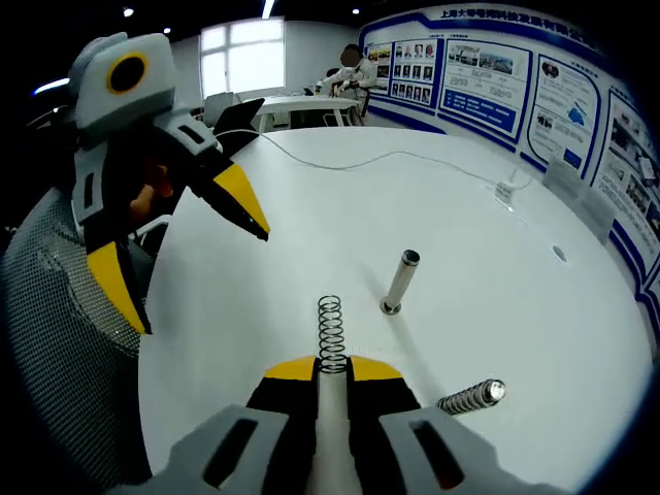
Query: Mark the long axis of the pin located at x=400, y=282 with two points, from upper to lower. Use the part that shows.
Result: x=413, y=250 and x=386, y=314
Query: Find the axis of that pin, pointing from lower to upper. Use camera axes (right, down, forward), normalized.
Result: (0.02, -0.72, -0.69)
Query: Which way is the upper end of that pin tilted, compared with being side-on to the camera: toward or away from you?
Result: Toward.
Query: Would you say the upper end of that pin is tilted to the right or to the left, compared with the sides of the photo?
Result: Right.
